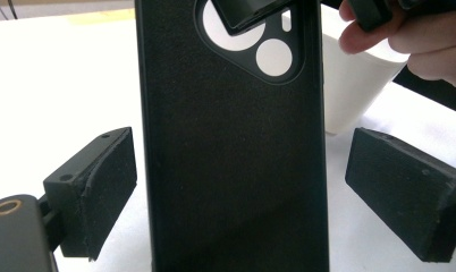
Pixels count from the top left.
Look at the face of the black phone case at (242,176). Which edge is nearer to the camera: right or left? left
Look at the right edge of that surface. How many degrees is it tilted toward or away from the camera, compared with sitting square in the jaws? away by 2°
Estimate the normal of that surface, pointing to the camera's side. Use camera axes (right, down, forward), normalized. (0.09, -0.29, -0.95)
